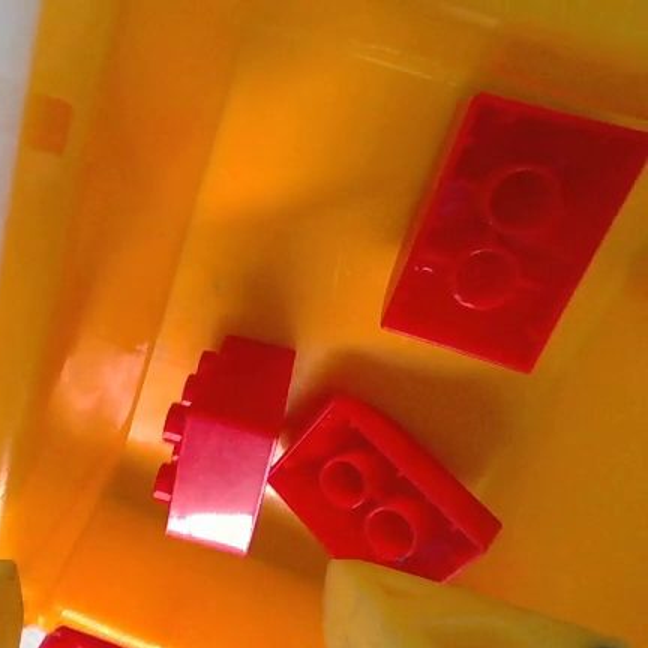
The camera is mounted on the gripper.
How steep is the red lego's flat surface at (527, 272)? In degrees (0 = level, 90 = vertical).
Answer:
3°
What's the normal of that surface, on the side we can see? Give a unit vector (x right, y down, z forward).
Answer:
[-0.05, 0.27, -0.96]
